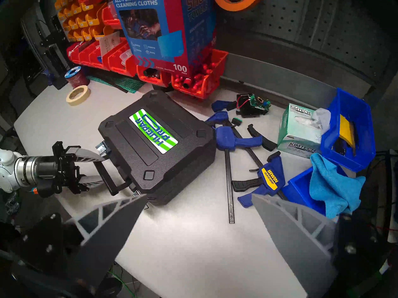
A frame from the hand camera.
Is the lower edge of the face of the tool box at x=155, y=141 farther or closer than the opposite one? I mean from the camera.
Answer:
closer
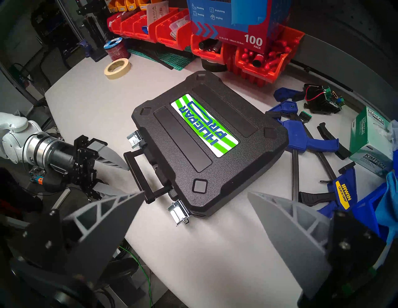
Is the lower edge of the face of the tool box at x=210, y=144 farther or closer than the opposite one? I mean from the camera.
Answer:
closer
